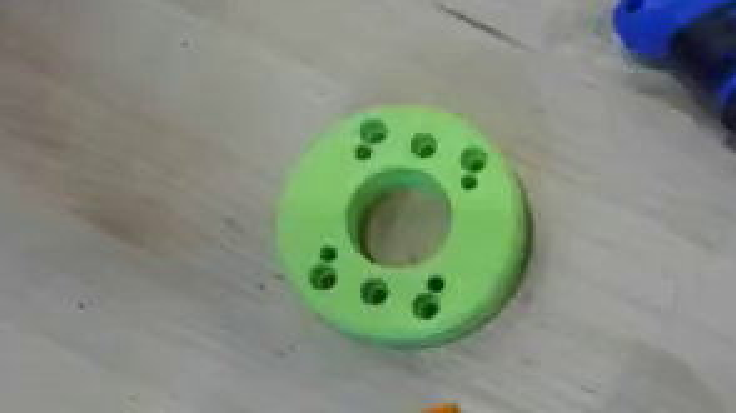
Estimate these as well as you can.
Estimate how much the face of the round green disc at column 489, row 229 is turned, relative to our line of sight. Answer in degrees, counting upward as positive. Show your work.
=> Normal (right, down, forward): (-0.24, -0.34, -0.91)
Result: 19
